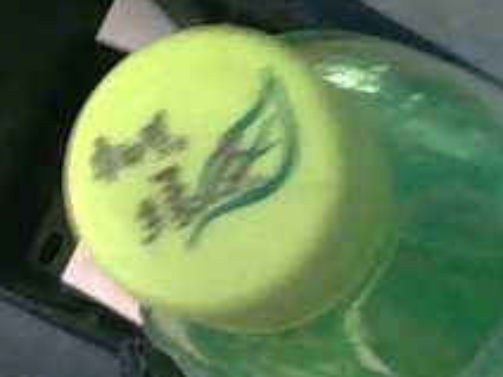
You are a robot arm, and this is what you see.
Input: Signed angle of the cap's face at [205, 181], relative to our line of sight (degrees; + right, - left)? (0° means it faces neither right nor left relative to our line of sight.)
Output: -19
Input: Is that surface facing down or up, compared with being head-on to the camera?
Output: Up.
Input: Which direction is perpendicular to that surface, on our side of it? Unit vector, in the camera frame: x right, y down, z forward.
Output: (-0.27, -0.13, -0.95)
